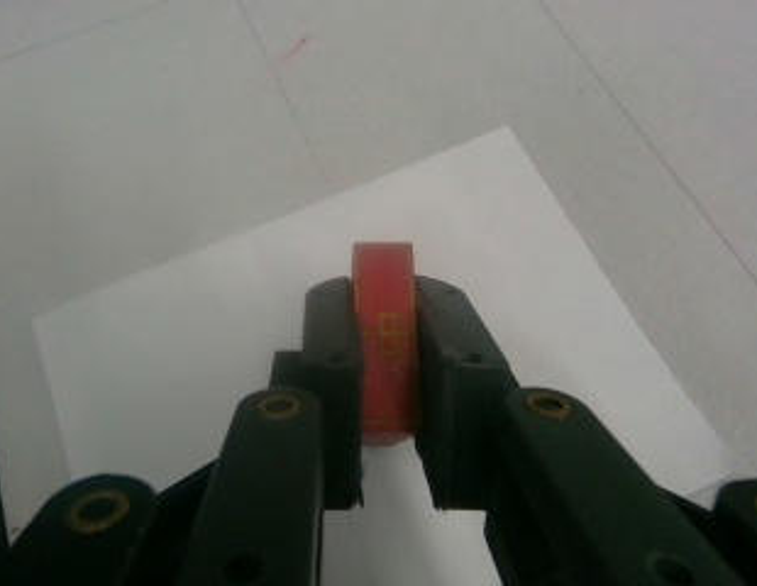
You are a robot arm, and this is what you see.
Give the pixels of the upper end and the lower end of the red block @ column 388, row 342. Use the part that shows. column 381, row 242 and column 395, row 445
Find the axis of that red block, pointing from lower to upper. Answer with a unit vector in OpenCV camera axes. x=-0.06, y=-0.92, z=0.38
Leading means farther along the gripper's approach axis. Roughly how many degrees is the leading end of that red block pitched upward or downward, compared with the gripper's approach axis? up by 49°
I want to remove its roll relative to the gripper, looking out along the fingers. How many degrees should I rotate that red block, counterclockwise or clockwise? turn it CW by 2°
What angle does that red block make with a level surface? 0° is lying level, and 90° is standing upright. 3°
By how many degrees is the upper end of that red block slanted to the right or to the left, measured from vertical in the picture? left by 4°
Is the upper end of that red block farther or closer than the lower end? farther
